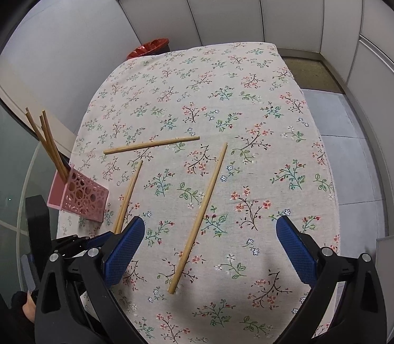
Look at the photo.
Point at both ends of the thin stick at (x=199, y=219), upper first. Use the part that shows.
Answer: (x=227, y=142) and (x=170, y=293)
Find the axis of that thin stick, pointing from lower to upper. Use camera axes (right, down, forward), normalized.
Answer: (0.36, -0.88, 0.31)
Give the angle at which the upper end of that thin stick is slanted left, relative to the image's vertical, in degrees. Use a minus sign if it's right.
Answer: -20
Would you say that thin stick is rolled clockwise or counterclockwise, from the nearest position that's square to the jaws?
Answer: clockwise
